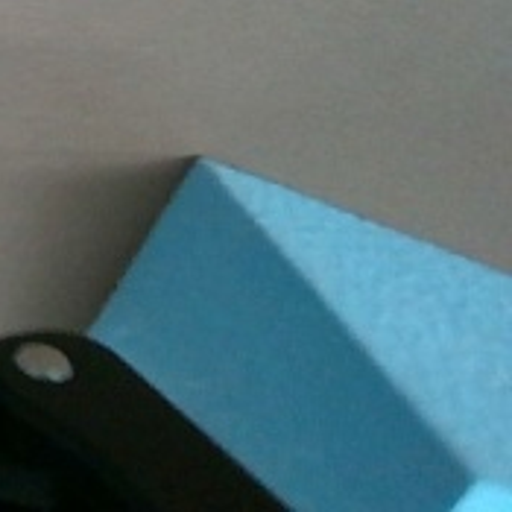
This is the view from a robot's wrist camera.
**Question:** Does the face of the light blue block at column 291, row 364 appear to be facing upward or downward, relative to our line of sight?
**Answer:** up

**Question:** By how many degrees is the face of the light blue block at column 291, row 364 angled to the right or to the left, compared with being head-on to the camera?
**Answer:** 42° left

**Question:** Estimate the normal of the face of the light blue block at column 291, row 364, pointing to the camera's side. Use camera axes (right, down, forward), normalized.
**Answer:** (-0.67, -0.29, -0.69)

